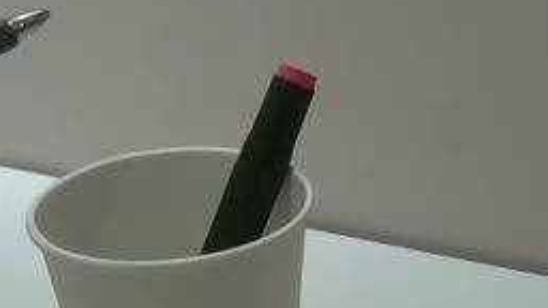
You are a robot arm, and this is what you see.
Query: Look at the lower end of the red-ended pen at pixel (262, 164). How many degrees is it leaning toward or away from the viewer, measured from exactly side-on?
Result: away by 6 deg
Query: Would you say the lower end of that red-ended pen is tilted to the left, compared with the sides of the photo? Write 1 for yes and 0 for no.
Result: 1
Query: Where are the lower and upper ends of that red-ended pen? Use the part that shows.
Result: (222, 260) and (301, 69)
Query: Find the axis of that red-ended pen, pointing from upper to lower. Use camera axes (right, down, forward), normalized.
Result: [-0.38, 0.92, 0.09]
